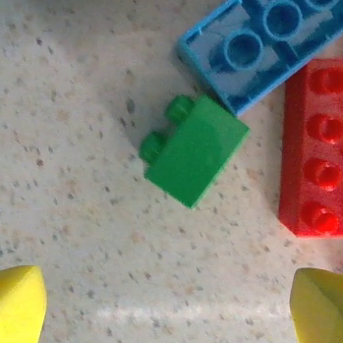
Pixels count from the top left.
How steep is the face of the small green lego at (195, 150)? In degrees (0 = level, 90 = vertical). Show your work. Normal (right, down, forward): (0.07, 0.21, -0.97)
Up: (0.07, 0.19, -0.98)
Result: 1°
